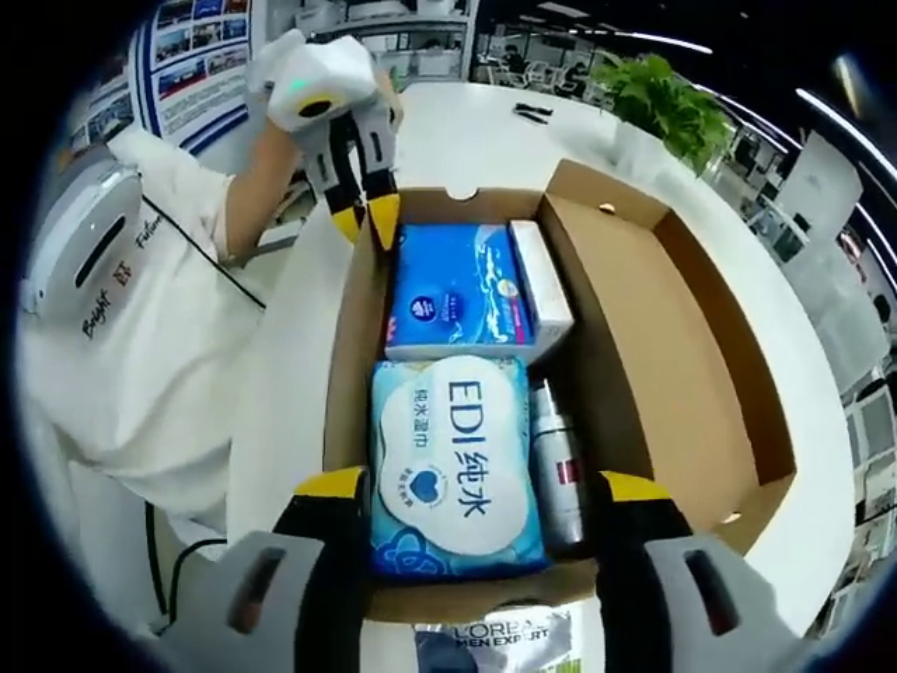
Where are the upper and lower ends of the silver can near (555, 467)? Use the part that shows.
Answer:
(541, 382) and (566, 551)
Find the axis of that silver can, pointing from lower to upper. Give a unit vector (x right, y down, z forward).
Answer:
x=-0.03, y=-0.83, z=0.55
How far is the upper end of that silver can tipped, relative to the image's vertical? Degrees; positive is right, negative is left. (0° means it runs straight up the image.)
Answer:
-8
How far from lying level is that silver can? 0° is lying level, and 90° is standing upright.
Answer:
1°.
